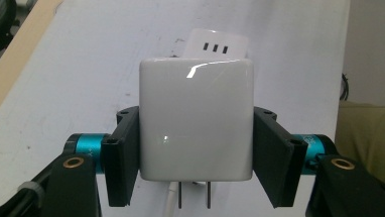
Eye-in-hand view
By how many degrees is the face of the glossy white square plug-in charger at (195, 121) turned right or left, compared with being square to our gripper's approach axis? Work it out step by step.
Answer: Normal (right, down, forward): (0.06, -0.03, -1.00)
Fingers: (-0.08, -0.25, 0.97)
Result: Left by 1 degree
